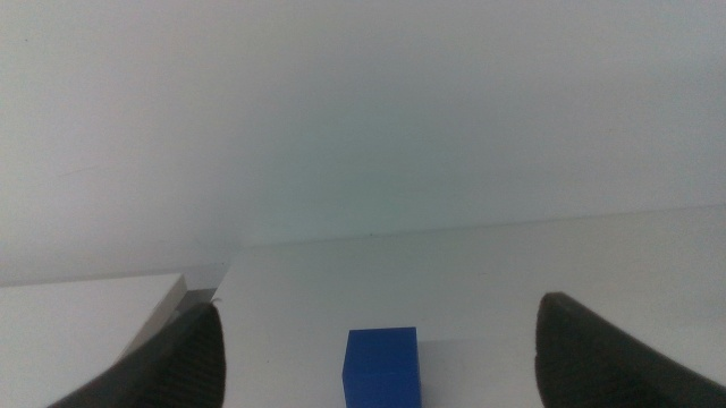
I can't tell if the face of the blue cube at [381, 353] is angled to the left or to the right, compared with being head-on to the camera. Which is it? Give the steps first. Normal (right, down, forward): x=-0.15, y=-0.91, z=-0.38
Result: to the left
